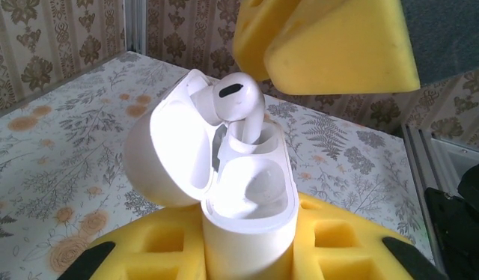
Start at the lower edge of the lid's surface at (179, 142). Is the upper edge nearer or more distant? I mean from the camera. More distant.
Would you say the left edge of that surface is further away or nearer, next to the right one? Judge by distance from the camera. Nearer.
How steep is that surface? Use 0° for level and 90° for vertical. 41 degrees.
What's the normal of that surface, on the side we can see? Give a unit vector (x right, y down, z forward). x=0.75, y=-0.39, z=-0.53
